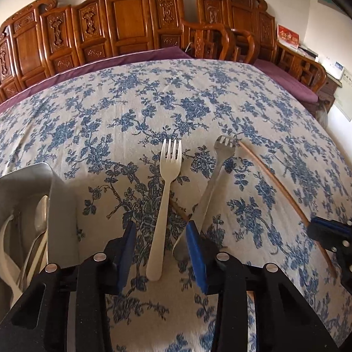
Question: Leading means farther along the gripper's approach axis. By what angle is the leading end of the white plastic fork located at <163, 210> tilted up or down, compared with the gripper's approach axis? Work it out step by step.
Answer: Ends: upper <173, 139>; lower <153, 281>
Axis, lower to upper (right, down, forward): [0.09, -0.81, 0.57]
Fingers: [-0.09, -0.22, 0.97]
Result: 43° up

